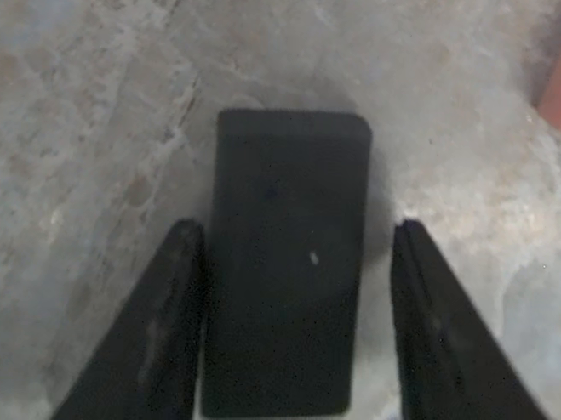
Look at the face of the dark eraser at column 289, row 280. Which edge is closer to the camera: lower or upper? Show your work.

Normal (right, down, forward): x=0.05, y=0.43, z=-0.90
Result: upper

